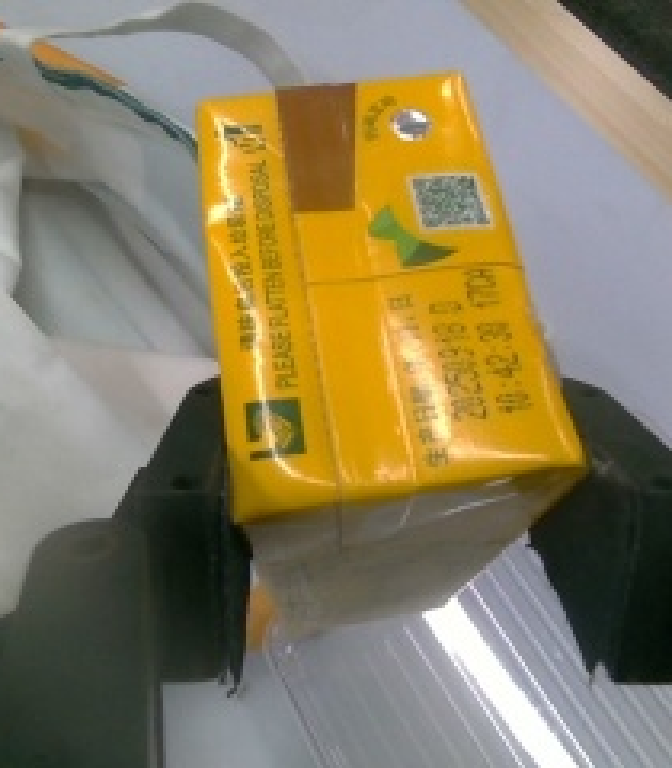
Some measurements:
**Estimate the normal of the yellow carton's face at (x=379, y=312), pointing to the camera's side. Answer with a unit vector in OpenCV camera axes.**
[0.00, -0.34, -0.94]

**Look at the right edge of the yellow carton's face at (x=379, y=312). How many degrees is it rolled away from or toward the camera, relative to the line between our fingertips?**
toward by 1 degree

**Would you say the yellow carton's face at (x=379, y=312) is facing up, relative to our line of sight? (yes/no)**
yes

